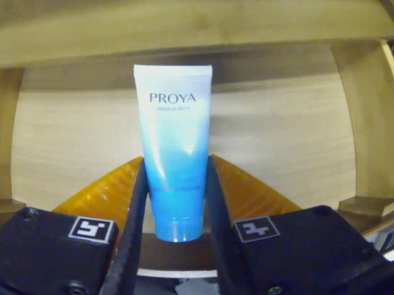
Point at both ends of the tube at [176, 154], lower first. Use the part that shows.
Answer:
[181, 241] and [172, 64]
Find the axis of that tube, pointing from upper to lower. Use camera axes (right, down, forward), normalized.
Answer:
(0.03, 0.95, 0.30)
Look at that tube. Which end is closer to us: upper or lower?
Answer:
upper
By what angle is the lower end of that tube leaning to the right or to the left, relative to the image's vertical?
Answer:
3° right
